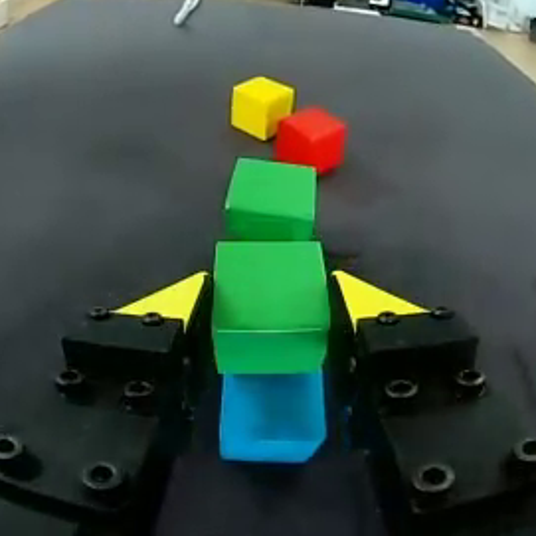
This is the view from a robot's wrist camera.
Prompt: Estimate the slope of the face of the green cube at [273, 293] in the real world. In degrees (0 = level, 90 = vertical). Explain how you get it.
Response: Normal (right, down, forward): (0.02, -0.70, -0.72)
Up: (0.07, -0.65, -0.76)
Result: 5 deg

